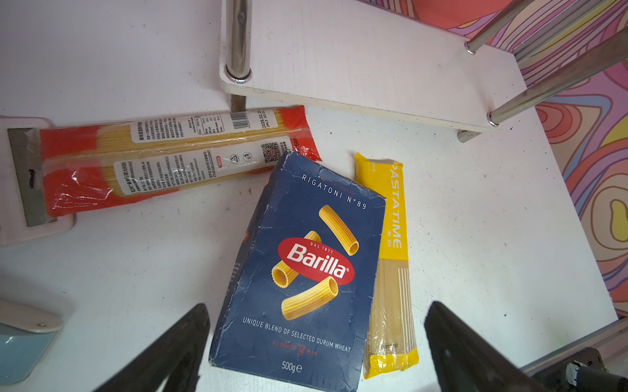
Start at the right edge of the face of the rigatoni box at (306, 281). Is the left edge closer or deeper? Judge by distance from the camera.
Closer
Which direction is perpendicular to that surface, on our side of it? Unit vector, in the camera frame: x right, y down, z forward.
(0.36, -0.29, -0.89)
